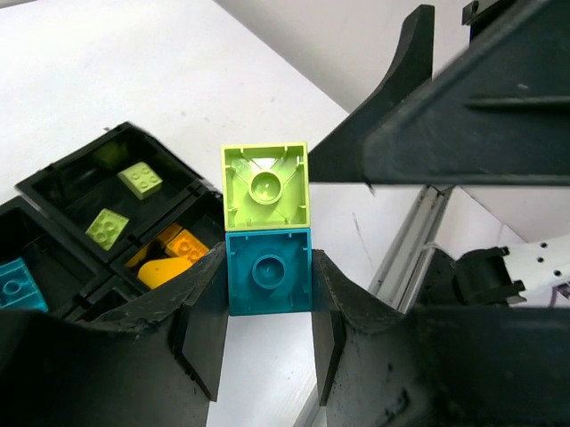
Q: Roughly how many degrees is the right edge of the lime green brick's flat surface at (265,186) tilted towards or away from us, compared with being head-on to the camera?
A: 4° towards
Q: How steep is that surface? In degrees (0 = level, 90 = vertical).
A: 38°
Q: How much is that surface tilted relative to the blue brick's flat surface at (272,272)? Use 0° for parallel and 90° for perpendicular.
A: 2°
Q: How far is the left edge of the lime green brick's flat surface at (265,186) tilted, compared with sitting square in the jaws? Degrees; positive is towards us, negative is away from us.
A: -1
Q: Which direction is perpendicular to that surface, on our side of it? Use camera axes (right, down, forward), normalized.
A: [-0.02, 0.00, -1.00]
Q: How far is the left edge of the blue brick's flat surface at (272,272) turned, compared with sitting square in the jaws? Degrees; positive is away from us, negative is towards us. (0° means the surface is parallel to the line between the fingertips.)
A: -1
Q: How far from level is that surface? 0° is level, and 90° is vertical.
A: 37°
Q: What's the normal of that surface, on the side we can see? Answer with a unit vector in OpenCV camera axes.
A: [0.01, 0.00, -1.00]
